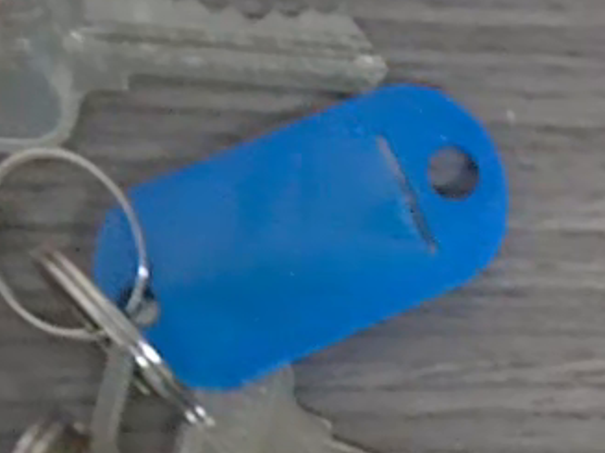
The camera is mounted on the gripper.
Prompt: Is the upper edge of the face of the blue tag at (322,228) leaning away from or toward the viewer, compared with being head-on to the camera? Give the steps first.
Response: Normal (right, down, forward): x=0.02, y=-0.32, z=-0.95
Result: Away.

